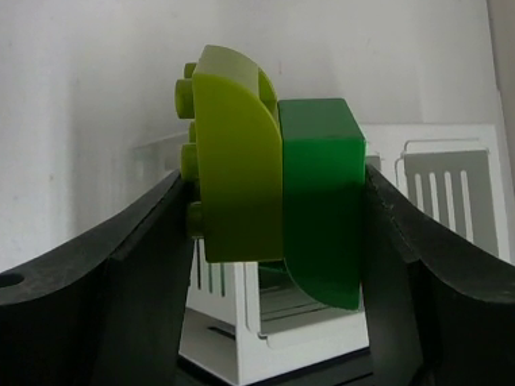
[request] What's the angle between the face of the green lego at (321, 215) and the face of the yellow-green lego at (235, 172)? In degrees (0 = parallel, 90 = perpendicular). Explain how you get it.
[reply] Normal (right, down, forward): [-0.01, 0.43, -0.90]
Other normal: [0.02, 0.43, -0.90]
Result: 2°
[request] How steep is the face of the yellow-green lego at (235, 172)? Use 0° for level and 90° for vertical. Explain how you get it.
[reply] Normal (right, down, forward): [0.02, 0.43, -0.90]
Up: [0.51, -0.03, -0.86]
Result: 39°
